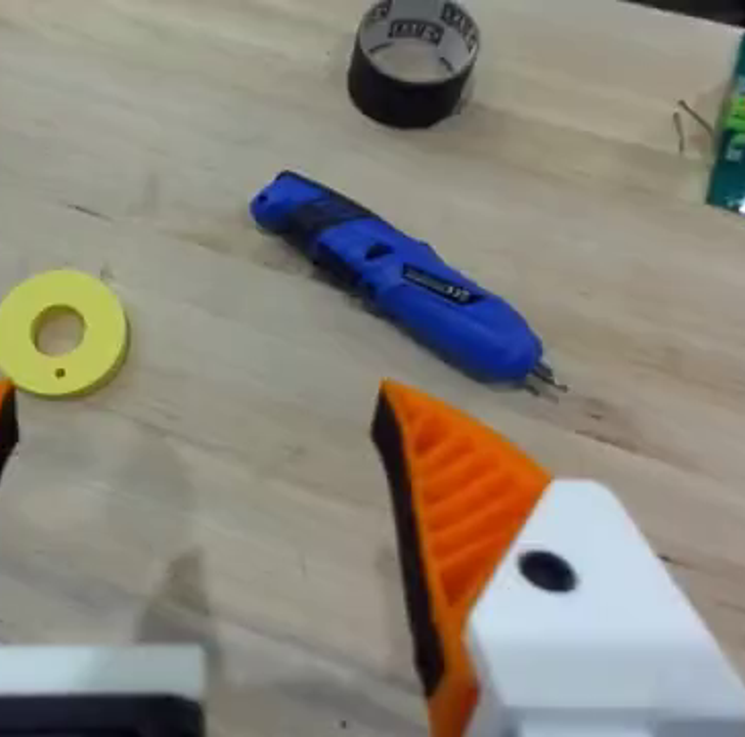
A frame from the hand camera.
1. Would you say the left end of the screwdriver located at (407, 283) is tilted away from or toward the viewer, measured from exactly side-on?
away
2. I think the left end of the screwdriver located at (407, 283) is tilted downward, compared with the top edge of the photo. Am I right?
no
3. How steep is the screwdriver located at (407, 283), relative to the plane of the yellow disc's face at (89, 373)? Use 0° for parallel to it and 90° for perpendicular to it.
1°
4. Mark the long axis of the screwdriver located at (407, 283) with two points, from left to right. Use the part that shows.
(267, 180) and (559, 394)
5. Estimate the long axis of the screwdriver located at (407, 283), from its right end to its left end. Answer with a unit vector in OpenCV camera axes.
(-0.77, -0.63, 0.12)
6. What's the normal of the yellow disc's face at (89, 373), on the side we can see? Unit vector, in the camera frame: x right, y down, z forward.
(0.17, -0.34, -0.92)
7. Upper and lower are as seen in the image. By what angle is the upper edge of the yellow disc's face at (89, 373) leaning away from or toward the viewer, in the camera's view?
away by 20°
